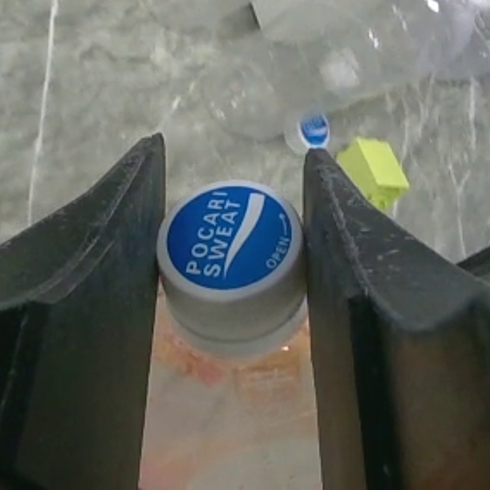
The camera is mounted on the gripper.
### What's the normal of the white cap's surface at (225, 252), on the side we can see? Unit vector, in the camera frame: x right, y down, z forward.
x=-0.08, y=-0.61, z=-0.79

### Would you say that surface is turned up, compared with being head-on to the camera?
yes

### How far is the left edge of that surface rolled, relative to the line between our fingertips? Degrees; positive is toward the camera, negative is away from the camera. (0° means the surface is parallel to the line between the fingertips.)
-4

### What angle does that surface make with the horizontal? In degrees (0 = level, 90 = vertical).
51 degrees

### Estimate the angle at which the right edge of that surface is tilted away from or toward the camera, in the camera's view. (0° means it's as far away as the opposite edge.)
toward by 7 degrees

